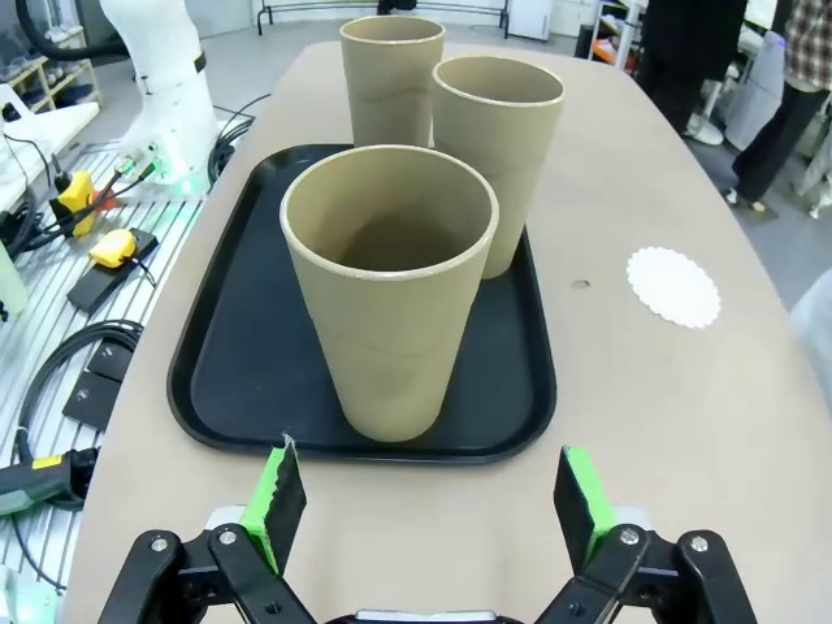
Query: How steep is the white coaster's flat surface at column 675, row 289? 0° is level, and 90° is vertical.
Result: 0 degrees
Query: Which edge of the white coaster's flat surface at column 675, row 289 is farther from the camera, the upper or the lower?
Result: the upper edge
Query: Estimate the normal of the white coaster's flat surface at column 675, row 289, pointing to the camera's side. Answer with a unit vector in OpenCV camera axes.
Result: x=0.03, y=-0.64, z=-0.77
